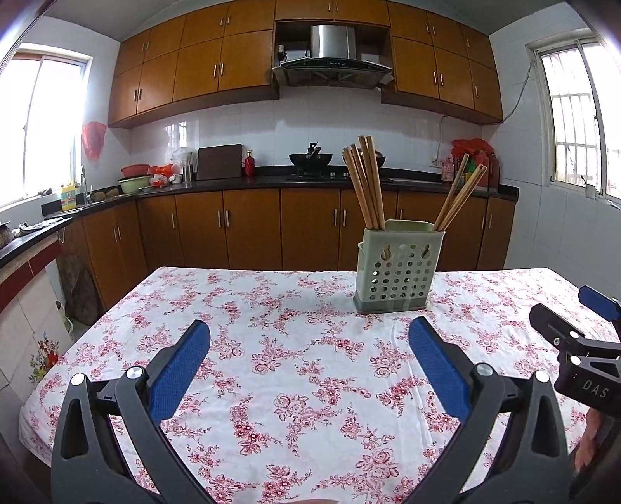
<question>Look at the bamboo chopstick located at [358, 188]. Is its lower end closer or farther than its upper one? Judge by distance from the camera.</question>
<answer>Farther</answer>
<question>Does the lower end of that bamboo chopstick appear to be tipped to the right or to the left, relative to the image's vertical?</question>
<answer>Right</answer>
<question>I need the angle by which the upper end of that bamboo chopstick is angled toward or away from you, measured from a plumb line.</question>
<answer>23 degrees toward</answer>
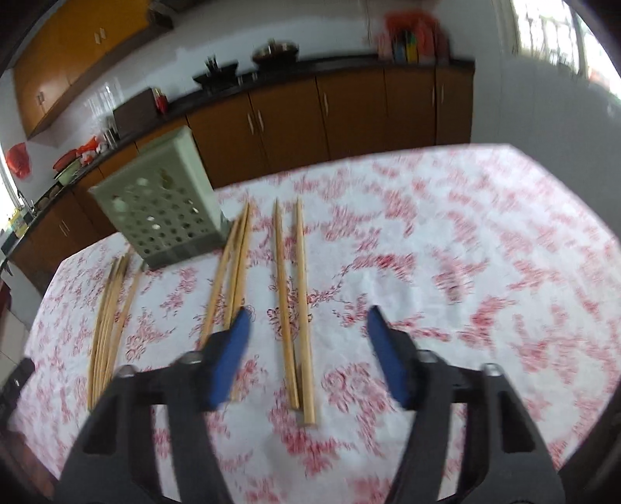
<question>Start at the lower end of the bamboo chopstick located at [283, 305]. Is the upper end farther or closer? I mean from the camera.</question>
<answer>Farther</answer>
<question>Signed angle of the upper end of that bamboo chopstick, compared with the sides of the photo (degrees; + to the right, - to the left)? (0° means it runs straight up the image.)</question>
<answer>-5</answer>
